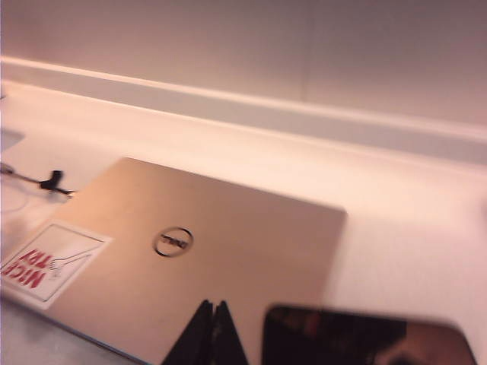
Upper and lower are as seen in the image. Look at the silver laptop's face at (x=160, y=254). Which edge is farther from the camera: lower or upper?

The upper edge

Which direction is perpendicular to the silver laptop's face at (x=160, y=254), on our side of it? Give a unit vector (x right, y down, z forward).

x=-0.06, y=-0.78, z=-0.63

